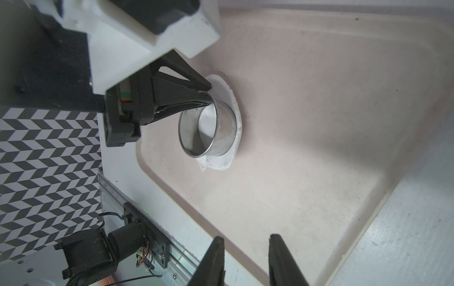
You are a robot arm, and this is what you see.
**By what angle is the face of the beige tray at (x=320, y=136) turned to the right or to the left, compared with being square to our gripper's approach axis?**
left by 34 deg

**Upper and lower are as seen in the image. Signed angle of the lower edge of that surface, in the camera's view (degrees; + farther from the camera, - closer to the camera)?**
6

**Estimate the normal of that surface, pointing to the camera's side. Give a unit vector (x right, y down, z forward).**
[-0.57, 0.14, -0.81]

